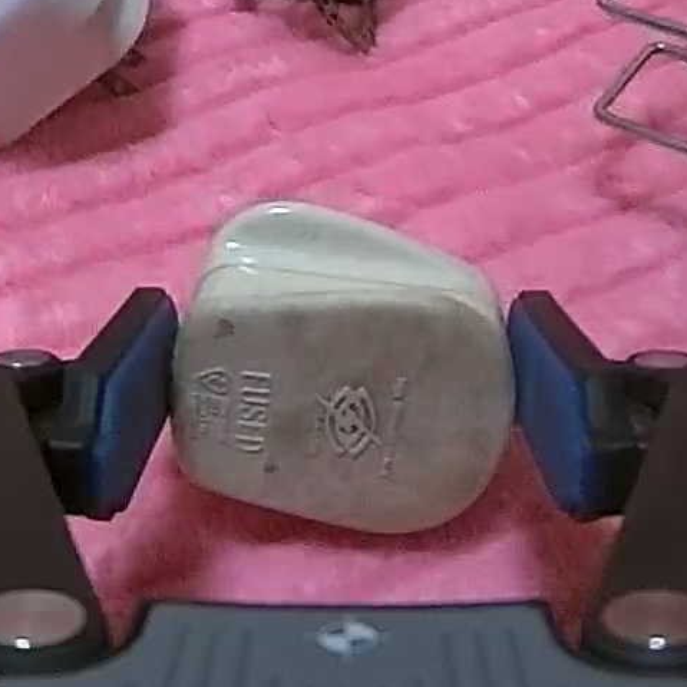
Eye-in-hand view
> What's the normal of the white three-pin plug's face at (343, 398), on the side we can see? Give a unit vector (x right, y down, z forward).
[-0.05, 0.44, -0.89]
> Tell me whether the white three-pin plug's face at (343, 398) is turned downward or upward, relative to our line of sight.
Downward.
